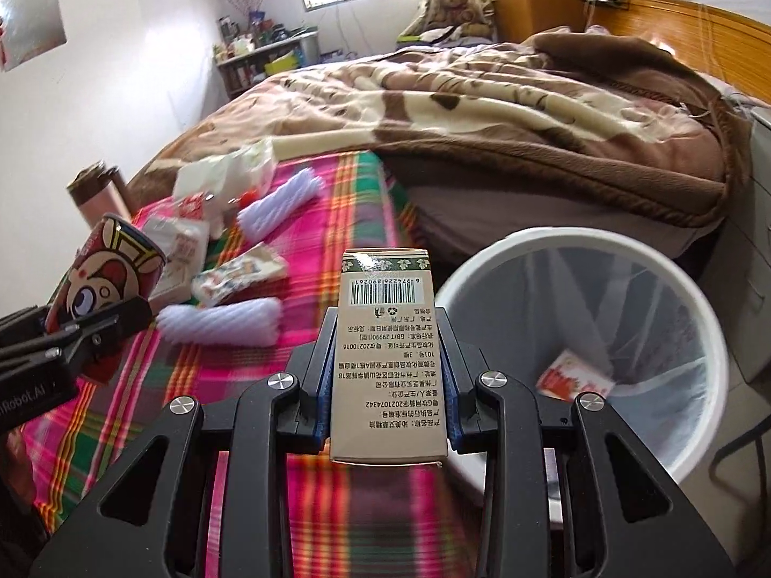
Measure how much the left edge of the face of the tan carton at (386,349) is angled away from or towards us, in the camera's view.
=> Away by 1°.
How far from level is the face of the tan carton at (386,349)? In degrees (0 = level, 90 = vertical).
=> 13°.
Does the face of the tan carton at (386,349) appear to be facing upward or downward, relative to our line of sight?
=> Up.
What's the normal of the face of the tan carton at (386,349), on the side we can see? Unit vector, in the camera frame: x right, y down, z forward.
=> (-0.02, -0.55, -0.83)
